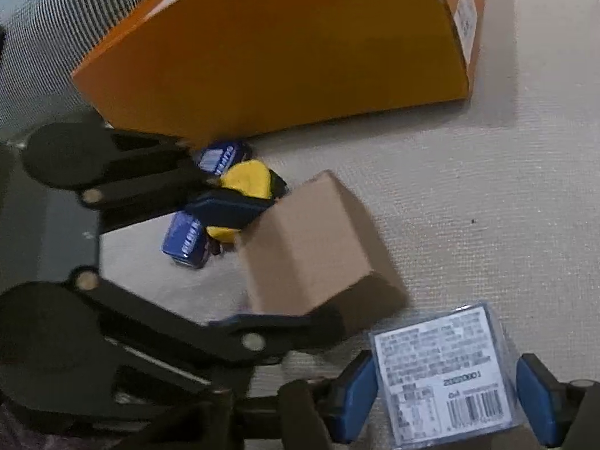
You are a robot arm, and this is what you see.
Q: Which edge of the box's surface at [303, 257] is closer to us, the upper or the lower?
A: Lower.
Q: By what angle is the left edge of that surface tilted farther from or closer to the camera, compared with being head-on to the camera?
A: 33 deg farther.
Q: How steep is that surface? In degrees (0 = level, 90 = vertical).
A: 3 deg.
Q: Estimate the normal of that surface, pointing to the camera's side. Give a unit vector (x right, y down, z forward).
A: [-0.51, -0.43, -0.74]
